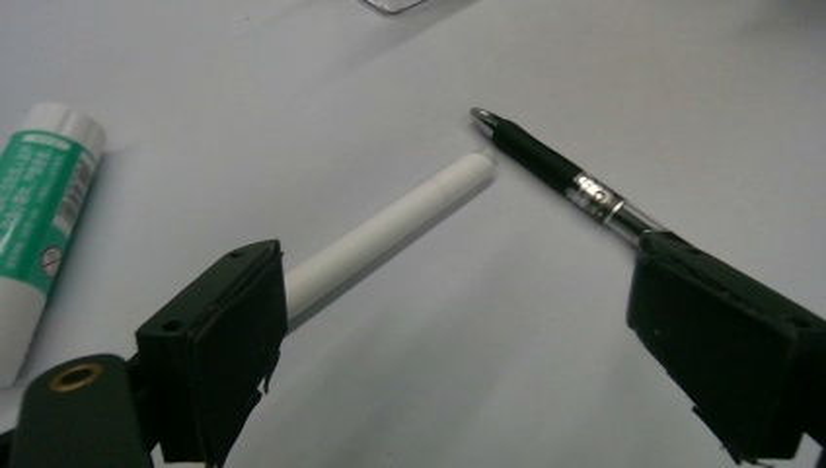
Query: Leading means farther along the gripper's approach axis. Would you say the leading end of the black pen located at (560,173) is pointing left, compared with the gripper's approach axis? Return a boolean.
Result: true
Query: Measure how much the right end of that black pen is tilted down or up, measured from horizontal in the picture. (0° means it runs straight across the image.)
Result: 35 degrees down
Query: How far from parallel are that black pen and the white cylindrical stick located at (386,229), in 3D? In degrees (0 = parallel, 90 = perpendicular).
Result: 87 degrees
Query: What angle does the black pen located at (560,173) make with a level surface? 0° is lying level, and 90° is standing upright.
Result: 1 degree
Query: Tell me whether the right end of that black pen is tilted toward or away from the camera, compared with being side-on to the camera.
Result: toward
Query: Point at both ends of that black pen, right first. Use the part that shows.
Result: (656,241) and (471,111)
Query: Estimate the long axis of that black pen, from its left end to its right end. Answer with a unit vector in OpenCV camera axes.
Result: (0.68, 0.62, -0.38)
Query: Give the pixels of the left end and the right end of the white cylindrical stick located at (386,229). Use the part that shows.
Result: (278,304) and (492,156)
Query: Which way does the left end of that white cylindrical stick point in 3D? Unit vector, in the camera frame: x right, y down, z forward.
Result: (-0.76, 0.54, -0.35)
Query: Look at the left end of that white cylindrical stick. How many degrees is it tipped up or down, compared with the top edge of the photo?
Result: 35 degrees down
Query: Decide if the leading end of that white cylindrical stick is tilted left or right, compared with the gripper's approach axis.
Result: right
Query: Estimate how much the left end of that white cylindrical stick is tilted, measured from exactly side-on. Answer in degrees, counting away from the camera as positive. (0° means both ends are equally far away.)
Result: -19
